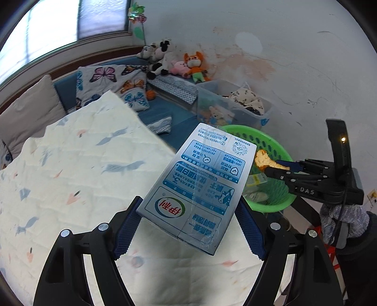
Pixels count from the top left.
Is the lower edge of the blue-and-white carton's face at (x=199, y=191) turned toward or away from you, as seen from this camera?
toward

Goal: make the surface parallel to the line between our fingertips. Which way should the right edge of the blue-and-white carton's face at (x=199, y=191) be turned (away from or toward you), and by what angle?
0 degrees

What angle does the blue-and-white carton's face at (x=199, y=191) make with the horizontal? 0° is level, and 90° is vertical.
10 degrees

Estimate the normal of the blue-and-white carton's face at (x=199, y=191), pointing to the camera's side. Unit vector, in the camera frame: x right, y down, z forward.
(0.01, -0.59, -0.81)

